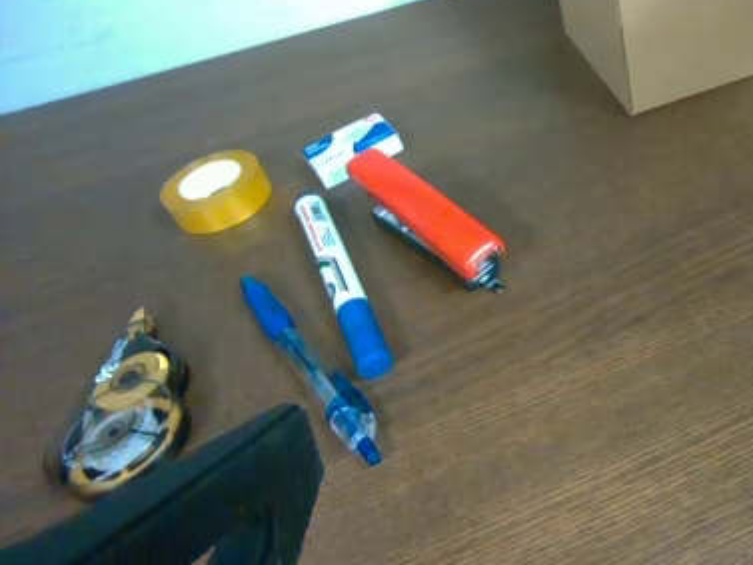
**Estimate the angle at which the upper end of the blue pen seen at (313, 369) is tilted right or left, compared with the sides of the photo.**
Left by 38 deg

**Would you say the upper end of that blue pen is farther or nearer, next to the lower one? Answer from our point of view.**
Farther

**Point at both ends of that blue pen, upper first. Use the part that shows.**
(241, 278) and (383, 458)

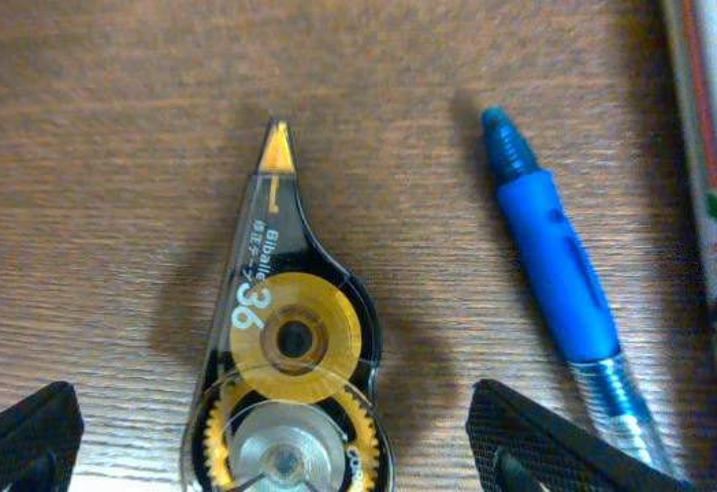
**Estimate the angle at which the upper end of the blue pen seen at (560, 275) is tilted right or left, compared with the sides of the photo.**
Left by 23 deg

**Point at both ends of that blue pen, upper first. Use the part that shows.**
(489, 109) and (645, 476)

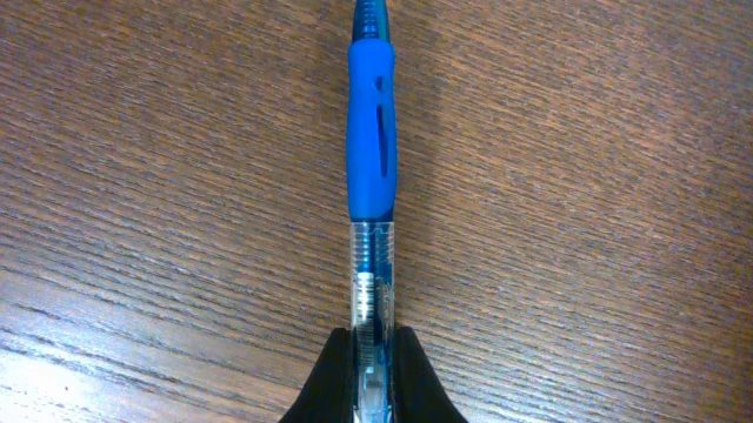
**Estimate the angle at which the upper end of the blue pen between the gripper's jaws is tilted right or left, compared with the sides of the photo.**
0 deg

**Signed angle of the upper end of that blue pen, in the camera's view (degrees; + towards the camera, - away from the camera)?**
1

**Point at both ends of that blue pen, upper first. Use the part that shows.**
(370, 0) and (372, 422)

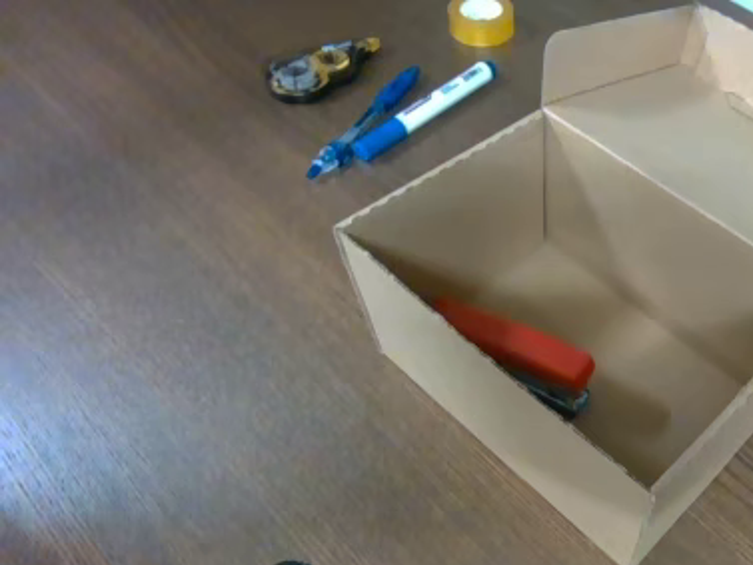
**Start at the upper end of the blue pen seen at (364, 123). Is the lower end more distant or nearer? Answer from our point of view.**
Nearer

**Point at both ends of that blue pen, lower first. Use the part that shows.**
(311, 179) and (417, 67)

